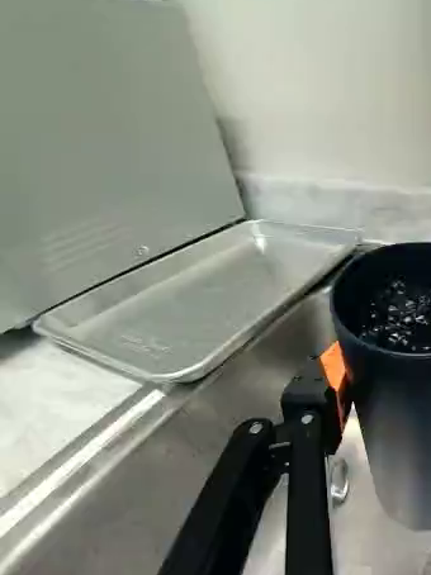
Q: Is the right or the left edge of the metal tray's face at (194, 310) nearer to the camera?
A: right
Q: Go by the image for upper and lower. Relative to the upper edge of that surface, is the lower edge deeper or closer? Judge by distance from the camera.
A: closer
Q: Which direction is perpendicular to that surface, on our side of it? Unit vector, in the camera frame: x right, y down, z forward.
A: (-0.30, -0.86, -0.41)
